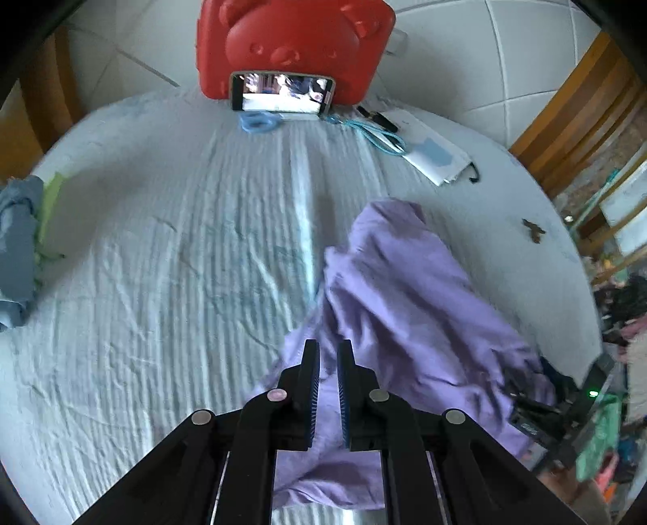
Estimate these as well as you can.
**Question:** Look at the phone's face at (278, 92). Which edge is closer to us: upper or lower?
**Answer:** upper

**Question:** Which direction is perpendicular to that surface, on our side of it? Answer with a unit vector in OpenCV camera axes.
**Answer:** (0.11, 0.86, -0.49)

